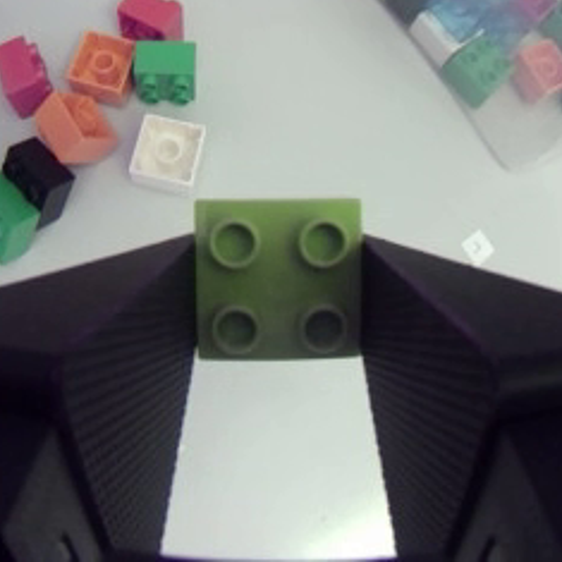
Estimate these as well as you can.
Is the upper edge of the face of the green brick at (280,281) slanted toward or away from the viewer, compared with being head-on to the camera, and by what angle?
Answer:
Toward by 12 deg.
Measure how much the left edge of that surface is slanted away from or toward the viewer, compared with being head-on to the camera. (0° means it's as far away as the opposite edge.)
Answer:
0 deg.
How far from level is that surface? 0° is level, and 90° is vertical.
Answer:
21 deg.
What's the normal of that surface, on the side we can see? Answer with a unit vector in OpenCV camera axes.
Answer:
(0.00, 0.21, -0.98)
